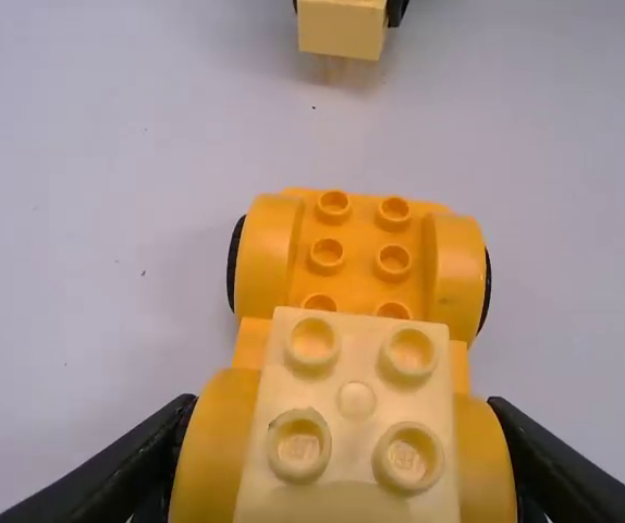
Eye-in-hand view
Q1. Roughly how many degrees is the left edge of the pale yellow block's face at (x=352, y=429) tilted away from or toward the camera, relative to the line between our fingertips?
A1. 3° toward

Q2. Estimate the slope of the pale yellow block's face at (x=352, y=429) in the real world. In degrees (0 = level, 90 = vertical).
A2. 1°

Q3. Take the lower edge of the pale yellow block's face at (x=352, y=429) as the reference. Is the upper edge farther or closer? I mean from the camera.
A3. Farther

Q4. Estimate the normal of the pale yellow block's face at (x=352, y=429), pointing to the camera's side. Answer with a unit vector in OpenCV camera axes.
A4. [0.01, -0.56, -0.83]

